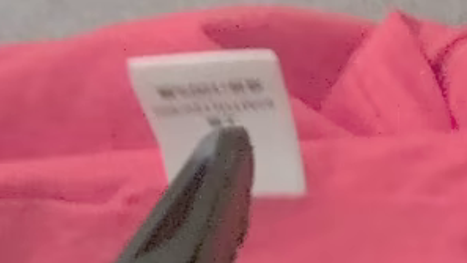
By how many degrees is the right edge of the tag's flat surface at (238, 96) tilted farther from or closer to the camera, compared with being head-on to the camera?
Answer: closer to the camera by 12 degrees
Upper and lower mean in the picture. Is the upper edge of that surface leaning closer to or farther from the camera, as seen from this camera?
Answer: closer to the camera
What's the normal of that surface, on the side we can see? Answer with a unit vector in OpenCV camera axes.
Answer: (-0.16, 0.67, -0.72)
